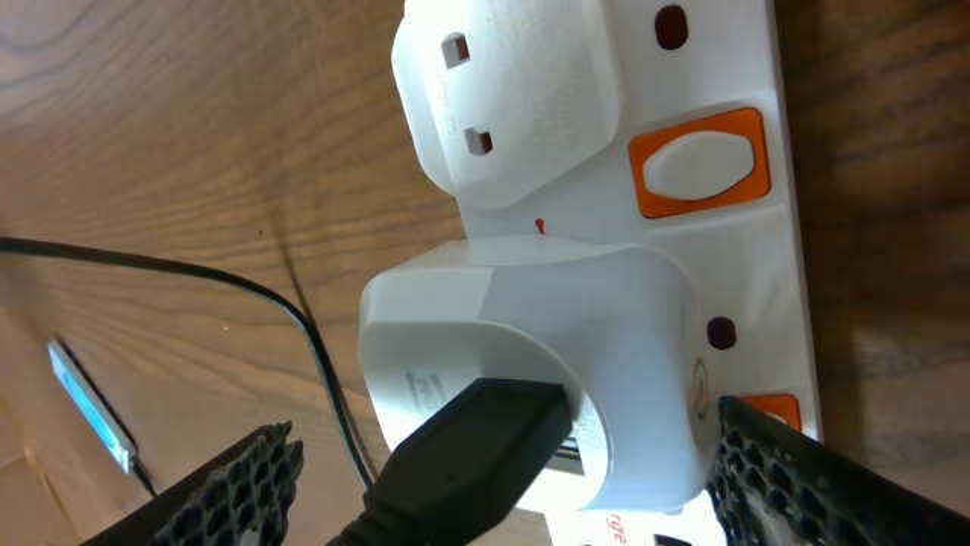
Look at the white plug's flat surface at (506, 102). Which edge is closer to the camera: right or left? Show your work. Normal (right, down, forward): (-0.53, 0.35, -0.77)
Result: Right.
